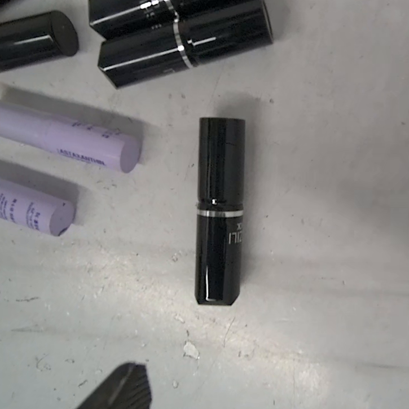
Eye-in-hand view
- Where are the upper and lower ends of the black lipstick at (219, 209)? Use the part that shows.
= (222, 118) and (216, 305)
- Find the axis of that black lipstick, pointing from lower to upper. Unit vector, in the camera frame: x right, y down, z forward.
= [0.02, -0.99, -0.13]
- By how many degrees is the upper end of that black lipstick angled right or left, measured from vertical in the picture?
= 2 degrees right
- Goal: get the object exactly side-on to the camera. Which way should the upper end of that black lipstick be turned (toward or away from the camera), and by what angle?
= Turn it 9 degrees away from the camera
